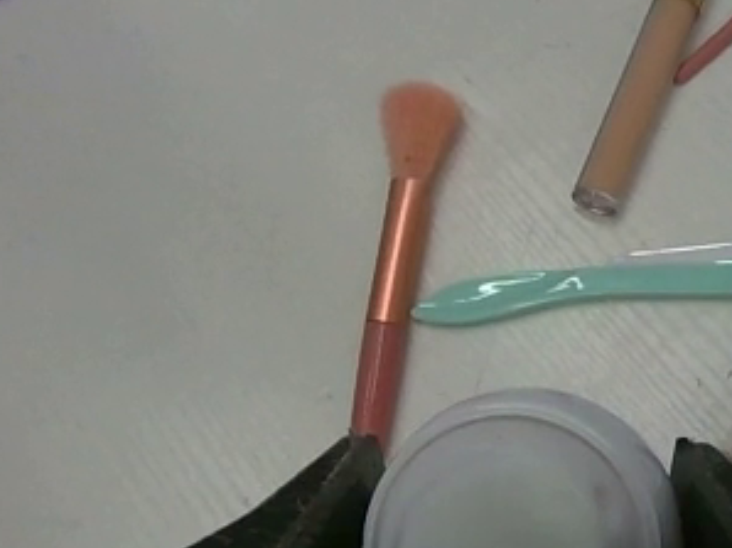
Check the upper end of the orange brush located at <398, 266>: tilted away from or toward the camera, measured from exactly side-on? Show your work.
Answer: Ends: upper <430, 83>; lower <367, 446>
Axis, lower to upper (right, down, forward): (0.17, -0.96, 0.21)
Result: away from the camera
